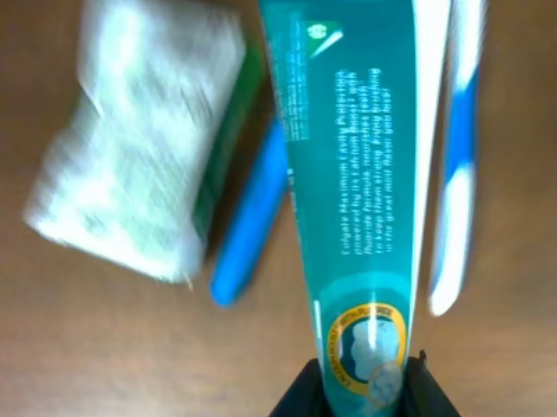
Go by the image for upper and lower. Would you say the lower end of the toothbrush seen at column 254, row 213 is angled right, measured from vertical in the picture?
No
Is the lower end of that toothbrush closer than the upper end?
No
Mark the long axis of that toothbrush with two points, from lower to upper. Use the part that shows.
column 222, row 306 and column 287, row 123
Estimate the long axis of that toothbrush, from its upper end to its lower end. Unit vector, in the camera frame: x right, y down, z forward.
(-0.33, 0.93, 0.12)
